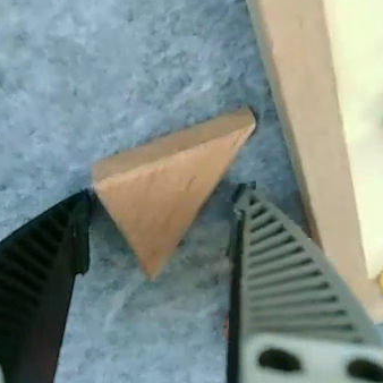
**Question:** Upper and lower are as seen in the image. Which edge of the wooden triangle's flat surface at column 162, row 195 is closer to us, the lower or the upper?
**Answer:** upper

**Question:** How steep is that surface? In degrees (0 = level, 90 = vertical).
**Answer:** 1 degree

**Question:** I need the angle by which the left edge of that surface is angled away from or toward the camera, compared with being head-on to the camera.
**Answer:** 13 degrees toward

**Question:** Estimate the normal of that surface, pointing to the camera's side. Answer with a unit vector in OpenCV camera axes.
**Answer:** [0.22, 0.65, -0.73]

